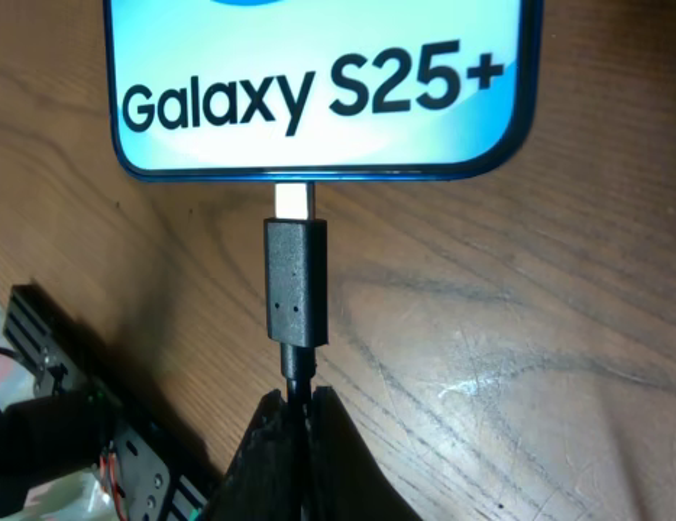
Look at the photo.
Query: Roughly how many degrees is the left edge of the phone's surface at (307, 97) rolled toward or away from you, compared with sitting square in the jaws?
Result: away from me by 21 degrees
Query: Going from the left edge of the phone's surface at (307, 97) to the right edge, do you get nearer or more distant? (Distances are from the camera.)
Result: nearer
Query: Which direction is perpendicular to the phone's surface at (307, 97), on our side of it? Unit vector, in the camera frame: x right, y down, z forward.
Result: [-0.27, 0.19, -0.94]
